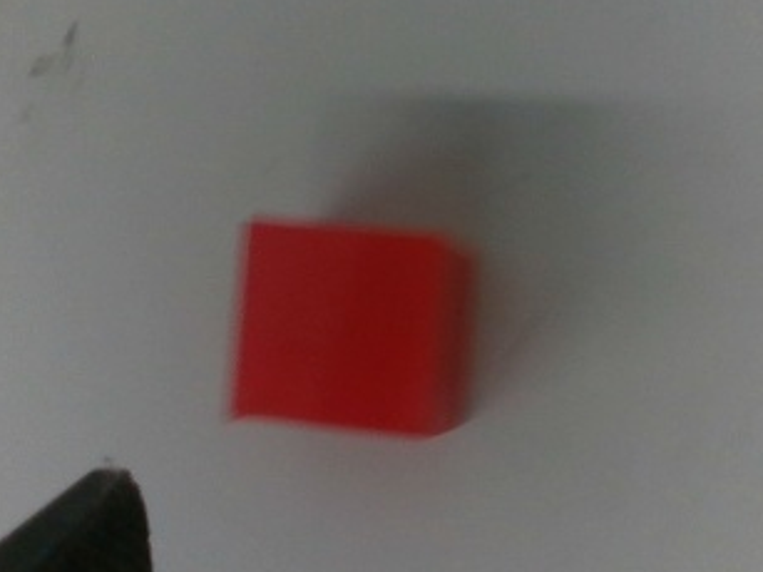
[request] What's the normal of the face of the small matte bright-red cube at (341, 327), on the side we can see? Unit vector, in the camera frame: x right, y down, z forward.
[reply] x=-0.21, y=-0.03, z=-0.98
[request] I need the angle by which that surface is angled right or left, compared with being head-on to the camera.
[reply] 14 degrees left
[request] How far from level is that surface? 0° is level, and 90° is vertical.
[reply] 1 degree
